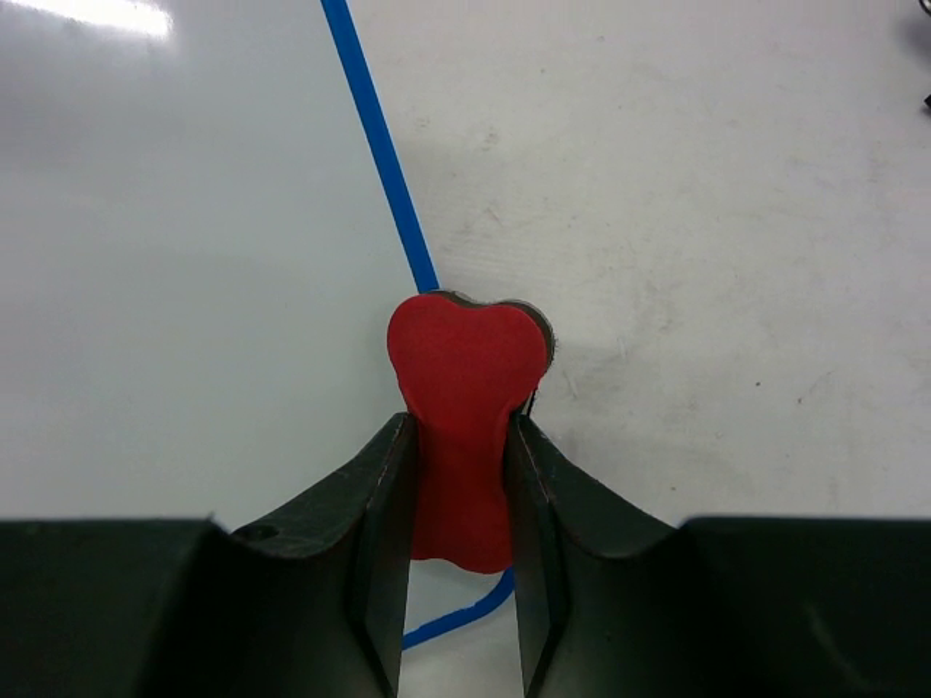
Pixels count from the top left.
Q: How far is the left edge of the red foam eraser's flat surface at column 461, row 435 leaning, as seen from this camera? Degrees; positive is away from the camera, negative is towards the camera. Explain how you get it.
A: Normal (right, down, forward): (-0.10, 0.16, -0.98)
Result: 6
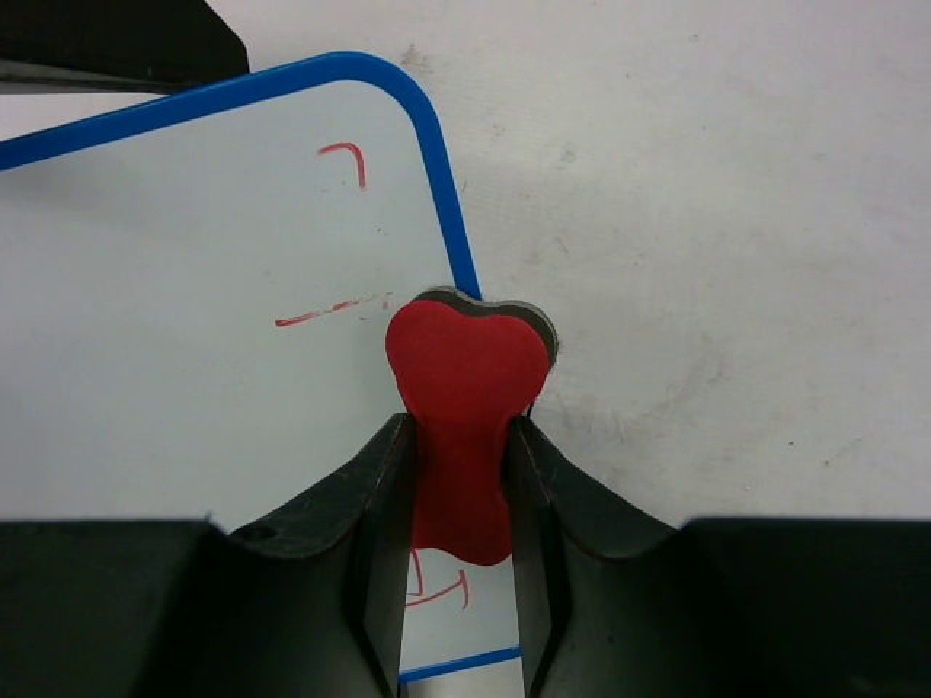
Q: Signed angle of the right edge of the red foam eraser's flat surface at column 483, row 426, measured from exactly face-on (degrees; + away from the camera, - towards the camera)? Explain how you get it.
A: Normal (right, down, forward): (-0.15, 0.30, -0.94)
Result: -7
